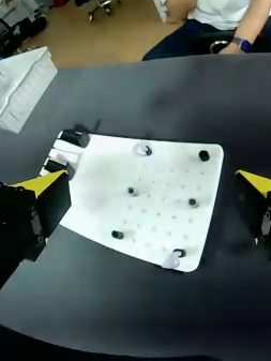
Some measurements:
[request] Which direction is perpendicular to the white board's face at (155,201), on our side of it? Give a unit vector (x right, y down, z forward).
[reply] x=-0.44, y=-0.36, z=-0.83
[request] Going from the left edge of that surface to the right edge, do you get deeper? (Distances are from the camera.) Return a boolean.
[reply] False
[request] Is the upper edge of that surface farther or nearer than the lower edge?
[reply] Farther
